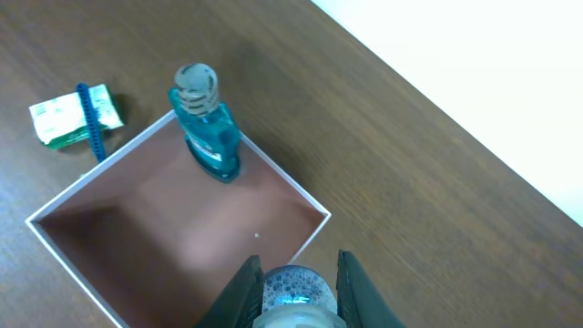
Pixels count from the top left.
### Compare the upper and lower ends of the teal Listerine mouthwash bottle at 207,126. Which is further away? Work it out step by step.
Ends: lower 227,182; upper 185,66
Axis, upper to lower (right, down, forward): [-0.02, 0.51, 0.86]
Result: the lower end

